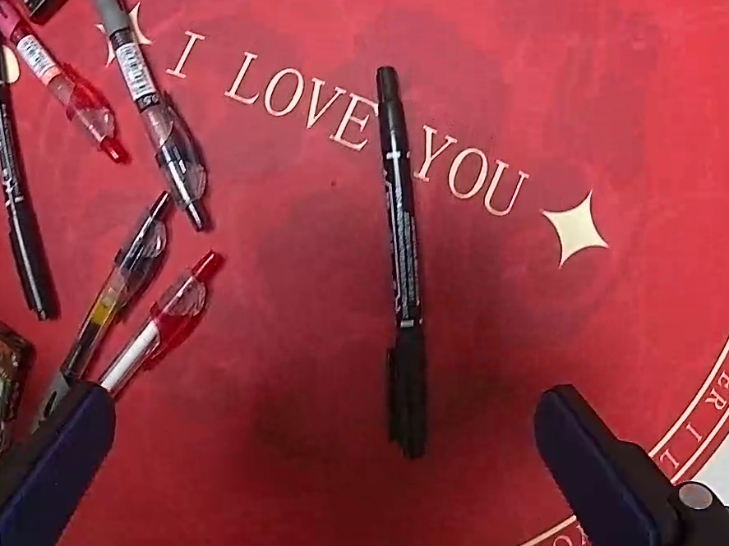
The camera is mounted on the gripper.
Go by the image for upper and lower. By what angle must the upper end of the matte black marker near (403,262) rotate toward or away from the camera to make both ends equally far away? turn it away from the camera by 7°
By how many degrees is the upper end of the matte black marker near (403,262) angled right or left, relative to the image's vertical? left by 3°
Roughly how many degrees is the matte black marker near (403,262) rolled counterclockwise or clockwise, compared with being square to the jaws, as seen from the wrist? counterclockwise by 4°
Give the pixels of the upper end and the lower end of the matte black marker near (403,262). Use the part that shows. (389,65) and (409,459)
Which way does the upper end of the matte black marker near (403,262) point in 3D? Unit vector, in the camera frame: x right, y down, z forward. x=-0.06, y=-0.99, z=-0.12
